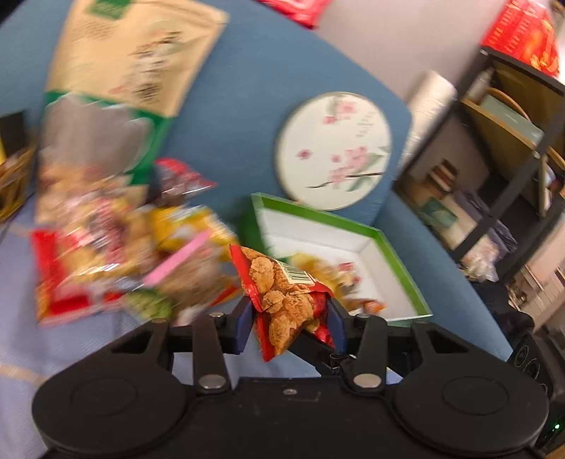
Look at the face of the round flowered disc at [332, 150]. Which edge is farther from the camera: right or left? the right edge
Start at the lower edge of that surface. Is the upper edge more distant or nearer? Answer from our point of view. nearer
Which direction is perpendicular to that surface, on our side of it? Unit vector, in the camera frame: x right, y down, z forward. (0.30, 0.55, -0.78)
